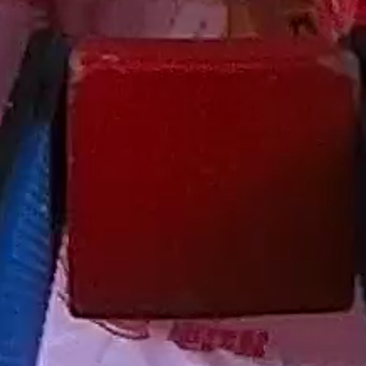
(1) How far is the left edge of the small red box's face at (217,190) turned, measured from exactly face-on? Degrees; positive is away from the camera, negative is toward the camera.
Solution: -3
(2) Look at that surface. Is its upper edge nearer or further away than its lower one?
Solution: Nearer.
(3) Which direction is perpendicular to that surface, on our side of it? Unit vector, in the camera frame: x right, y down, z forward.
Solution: (0.02, 0.27, -0.96)
